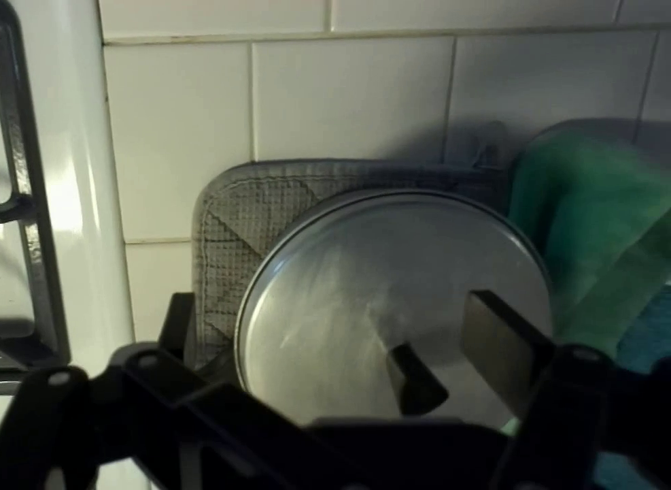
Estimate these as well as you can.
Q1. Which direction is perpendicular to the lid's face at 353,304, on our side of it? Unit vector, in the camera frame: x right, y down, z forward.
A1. x=0.15, y=0.31, z=-0.94

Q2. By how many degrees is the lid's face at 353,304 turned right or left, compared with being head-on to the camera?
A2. Right by 11 degrees

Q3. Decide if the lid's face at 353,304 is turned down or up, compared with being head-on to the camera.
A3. Down

